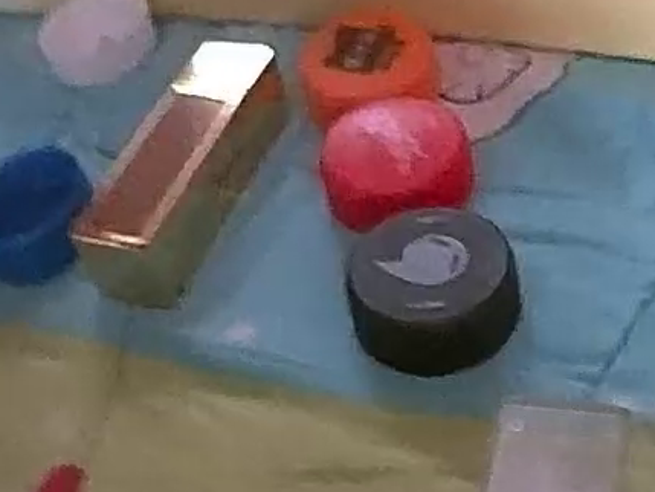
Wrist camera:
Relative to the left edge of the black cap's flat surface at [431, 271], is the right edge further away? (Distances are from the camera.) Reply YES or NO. NO
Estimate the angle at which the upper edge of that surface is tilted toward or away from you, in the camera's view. away by 42°
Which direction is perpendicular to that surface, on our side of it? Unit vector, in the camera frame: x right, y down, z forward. [-0.22, -0.68, -0.70]
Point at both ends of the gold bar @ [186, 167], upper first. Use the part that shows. [266, 44] and [111, 293]
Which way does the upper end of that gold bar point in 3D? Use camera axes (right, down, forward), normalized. [0.35, -0.75, 0.56]
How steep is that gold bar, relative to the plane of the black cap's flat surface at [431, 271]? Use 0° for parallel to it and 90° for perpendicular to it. 2°
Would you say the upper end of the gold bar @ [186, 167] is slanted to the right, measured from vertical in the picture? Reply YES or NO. YES
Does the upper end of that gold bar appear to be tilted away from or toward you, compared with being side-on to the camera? away
